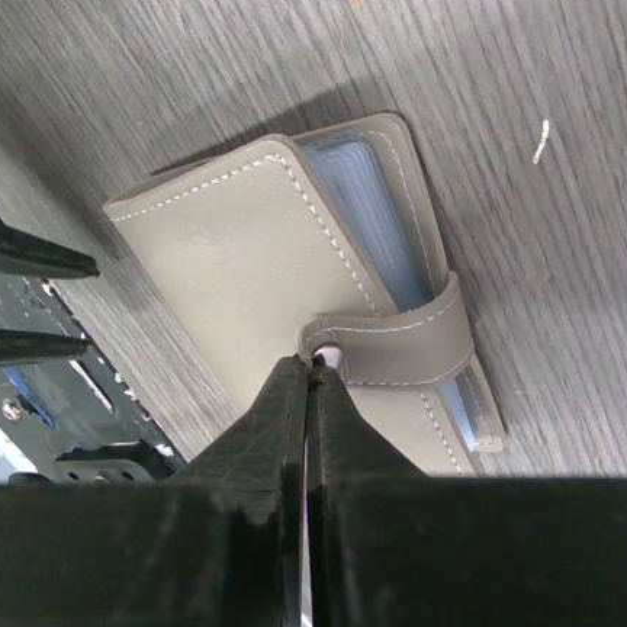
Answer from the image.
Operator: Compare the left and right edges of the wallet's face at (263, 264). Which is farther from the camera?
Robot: The left edge
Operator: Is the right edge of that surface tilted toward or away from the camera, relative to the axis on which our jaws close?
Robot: Toward the camera
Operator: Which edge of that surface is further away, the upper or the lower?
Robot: The lower edge
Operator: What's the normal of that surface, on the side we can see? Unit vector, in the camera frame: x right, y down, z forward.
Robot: [-0.37, 0.64, -0.68]
